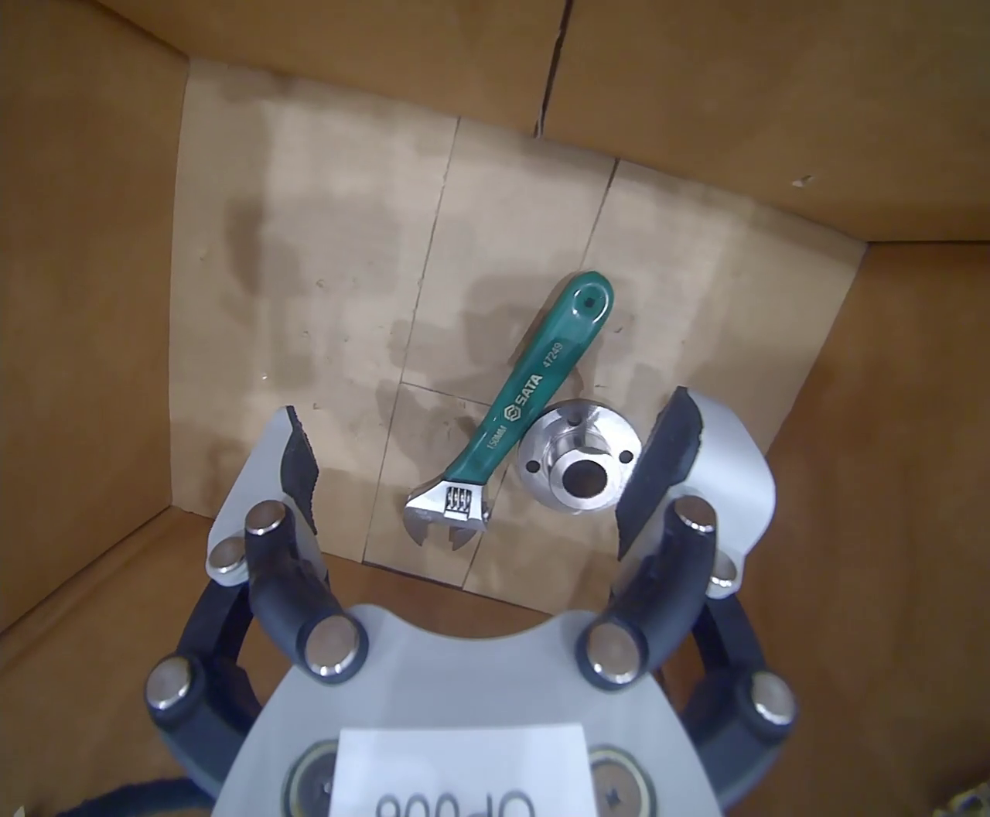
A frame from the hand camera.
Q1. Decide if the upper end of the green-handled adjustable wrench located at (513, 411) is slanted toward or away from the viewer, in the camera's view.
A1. Toward

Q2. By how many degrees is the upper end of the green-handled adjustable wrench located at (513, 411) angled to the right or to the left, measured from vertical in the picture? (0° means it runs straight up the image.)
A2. 33 degrees right

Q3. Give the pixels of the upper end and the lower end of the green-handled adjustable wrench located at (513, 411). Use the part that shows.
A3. (602, 276) and (423, 547)

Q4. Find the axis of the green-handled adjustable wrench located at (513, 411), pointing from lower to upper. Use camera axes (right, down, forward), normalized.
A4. x=0.50, y=-0.79, z=-0.36

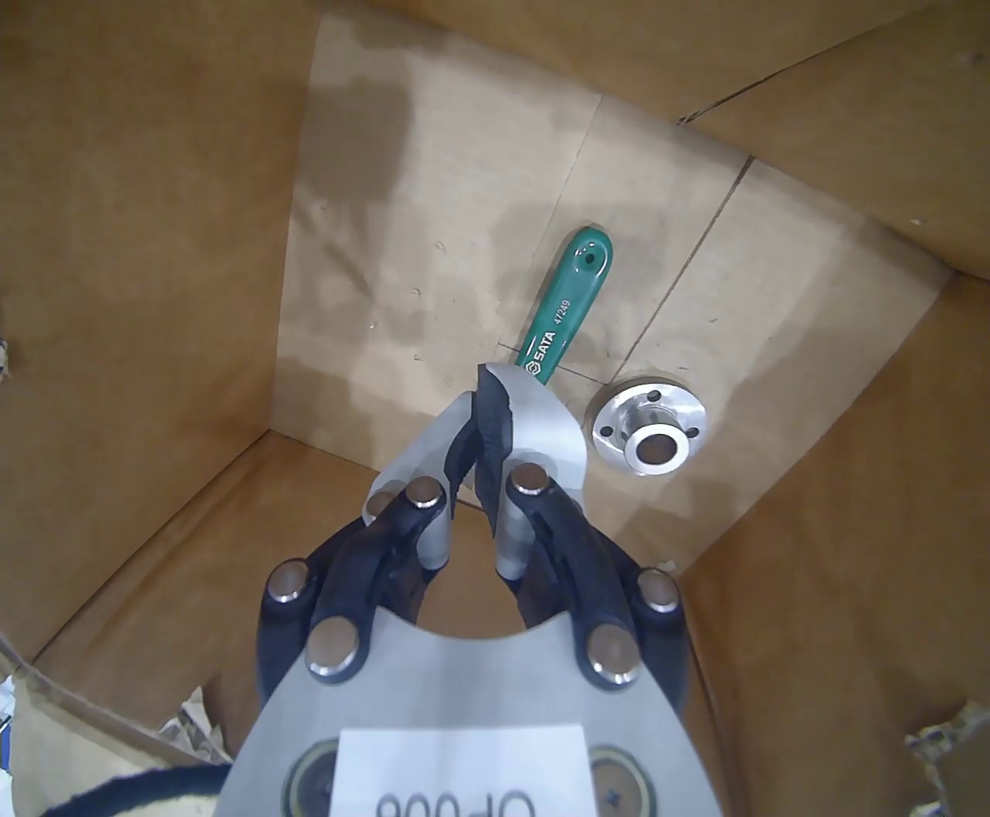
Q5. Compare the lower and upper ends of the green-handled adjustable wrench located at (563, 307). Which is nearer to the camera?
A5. Upper

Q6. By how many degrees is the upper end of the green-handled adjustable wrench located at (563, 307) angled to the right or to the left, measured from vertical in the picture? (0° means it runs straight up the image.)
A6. 25 degrees right

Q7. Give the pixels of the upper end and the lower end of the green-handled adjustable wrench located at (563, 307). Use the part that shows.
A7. (600, 229) and (530, 377)

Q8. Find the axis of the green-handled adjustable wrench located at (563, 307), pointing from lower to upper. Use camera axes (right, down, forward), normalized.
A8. x=0.36, y=-0.79, z=-0.50

